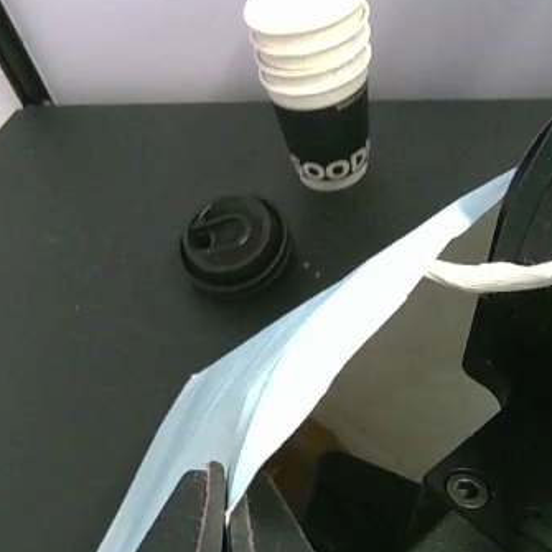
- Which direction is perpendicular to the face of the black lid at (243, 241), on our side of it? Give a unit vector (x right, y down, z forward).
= [-0.26, -0.52, -0.82]
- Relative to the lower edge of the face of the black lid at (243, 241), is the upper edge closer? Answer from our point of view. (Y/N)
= N
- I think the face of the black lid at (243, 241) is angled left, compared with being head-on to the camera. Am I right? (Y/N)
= Y
